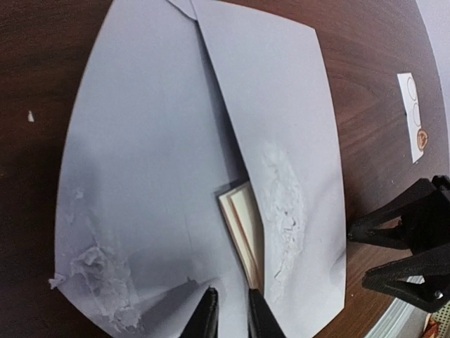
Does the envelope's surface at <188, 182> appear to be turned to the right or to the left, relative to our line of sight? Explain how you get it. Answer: Normal (right, down, forward): x=0.50, y=0.00, z=-0.87
Result: to the right
